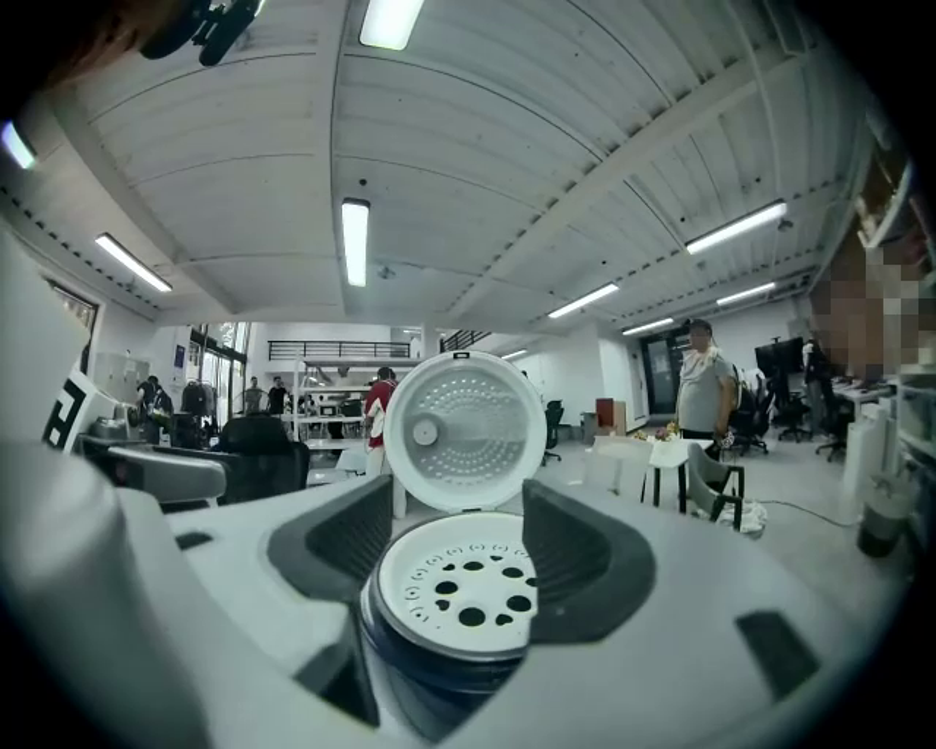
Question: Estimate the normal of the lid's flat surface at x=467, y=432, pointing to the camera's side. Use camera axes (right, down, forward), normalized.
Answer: [0.11, -0.18, -0.98]

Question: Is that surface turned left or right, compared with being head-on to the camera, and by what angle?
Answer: Right by 6 degrees

